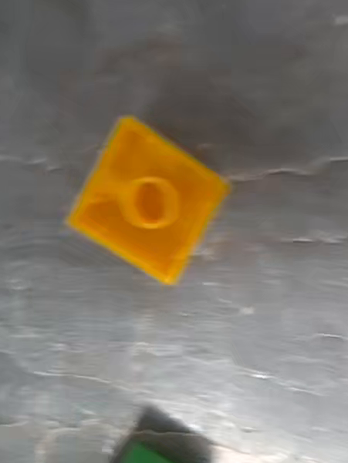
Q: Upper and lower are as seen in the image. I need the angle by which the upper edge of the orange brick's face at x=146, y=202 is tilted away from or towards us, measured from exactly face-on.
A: towards by 2 deg
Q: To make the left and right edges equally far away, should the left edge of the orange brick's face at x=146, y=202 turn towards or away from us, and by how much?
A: turn it towards us by 6 deg
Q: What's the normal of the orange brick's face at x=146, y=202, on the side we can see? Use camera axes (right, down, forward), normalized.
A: [-0.06, 0.09, -0.99]
